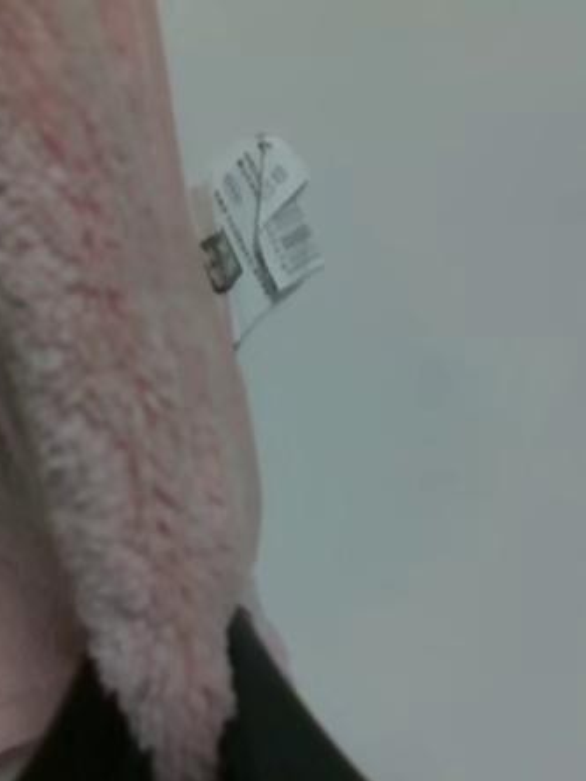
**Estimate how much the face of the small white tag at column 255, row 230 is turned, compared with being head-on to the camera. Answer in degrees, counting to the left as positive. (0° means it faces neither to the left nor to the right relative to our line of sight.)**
-22

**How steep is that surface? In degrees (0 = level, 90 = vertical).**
1 degree.

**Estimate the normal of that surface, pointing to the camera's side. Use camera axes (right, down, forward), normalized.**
[0.40, 0.17, -0.90]

